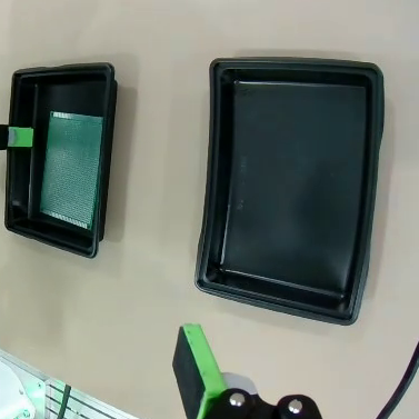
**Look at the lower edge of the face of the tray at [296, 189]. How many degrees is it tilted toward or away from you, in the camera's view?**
Away by 3°

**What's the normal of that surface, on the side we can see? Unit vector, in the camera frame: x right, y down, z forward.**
x=-0.35, y=0.09, z=-0.93

